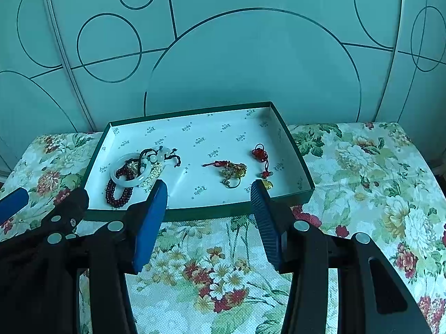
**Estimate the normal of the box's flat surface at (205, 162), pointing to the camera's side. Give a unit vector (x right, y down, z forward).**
(-0.06, -0.65, -0.76)

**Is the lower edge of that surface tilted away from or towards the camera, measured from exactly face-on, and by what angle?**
42° towards the camera

